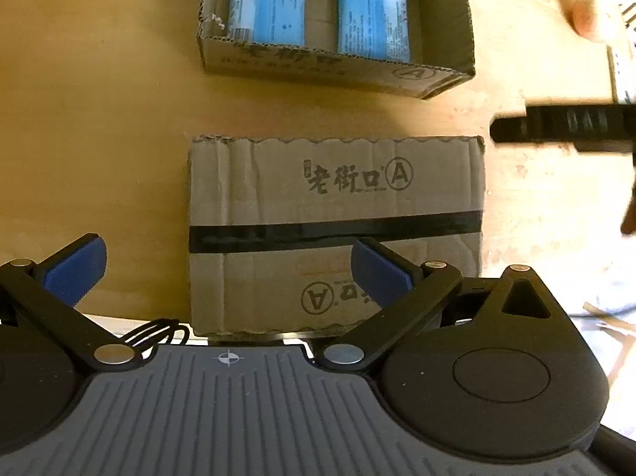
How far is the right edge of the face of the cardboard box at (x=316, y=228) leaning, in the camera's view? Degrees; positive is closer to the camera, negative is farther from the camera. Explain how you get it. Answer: Normal (right, down, forward): (0.29, 0.11, -0.95)
Result: -17
